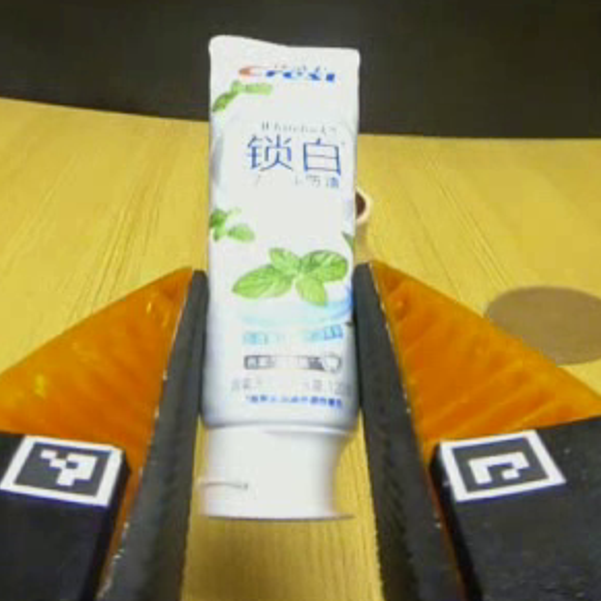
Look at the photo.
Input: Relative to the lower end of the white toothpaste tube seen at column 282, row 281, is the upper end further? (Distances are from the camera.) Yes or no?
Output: Yes
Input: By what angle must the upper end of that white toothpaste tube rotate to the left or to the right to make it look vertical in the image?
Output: Turn it left by 1°
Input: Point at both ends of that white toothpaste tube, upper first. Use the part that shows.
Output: column 288, row 37 and column 275, row 519
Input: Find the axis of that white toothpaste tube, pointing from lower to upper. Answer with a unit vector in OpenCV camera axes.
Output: [0.01, -0.99, 0.13]
